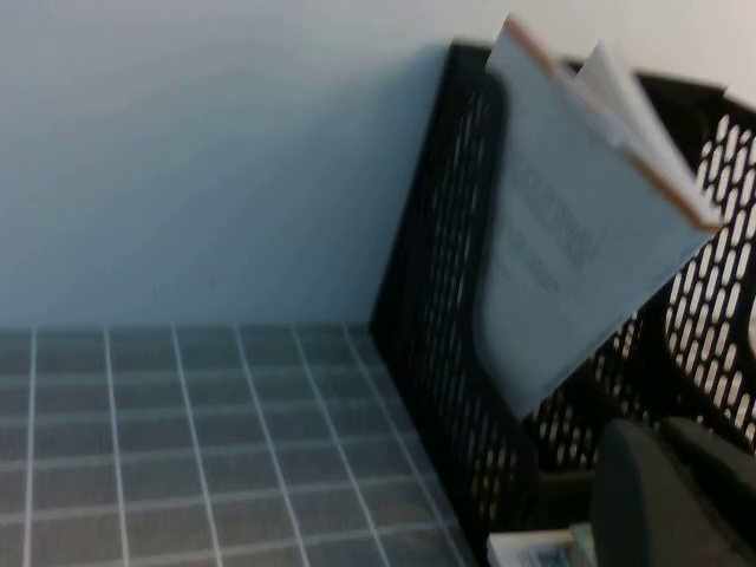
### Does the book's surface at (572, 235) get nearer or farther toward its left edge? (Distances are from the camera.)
Farther

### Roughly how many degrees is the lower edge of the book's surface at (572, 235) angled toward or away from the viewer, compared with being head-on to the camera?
0°

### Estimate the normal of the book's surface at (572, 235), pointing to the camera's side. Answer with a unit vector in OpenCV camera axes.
[-0.88, 0.04, -0.48]

